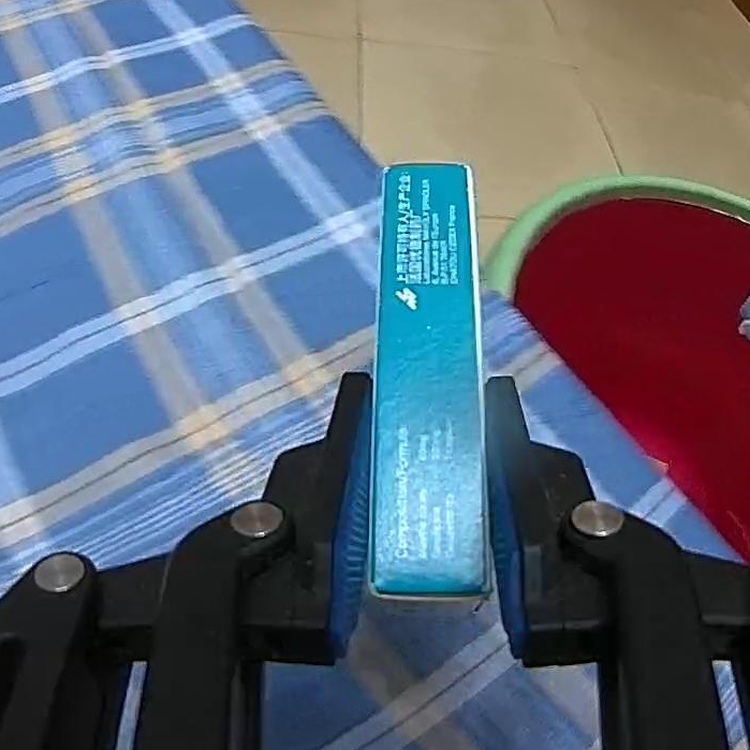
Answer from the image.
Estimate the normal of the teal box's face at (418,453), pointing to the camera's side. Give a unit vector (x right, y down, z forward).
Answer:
(-0.13, -0.42, -0.90)
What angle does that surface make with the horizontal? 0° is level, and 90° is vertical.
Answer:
15°
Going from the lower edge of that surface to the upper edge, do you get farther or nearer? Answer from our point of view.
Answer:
farther
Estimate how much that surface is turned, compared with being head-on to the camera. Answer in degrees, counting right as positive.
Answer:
-5
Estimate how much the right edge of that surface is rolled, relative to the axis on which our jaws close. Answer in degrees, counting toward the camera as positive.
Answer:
4
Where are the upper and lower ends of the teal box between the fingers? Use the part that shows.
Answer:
(432,164) and (424,599)
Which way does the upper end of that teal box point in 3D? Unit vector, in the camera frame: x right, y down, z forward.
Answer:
(0.06, -0.92, 0.39)
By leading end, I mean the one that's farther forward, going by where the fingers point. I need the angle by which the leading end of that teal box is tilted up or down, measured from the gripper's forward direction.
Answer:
38° up
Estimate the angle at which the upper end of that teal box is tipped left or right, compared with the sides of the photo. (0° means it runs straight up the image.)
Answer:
1° right
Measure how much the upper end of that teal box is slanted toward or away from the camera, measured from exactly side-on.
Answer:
26° away
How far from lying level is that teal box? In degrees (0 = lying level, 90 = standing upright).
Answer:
7°
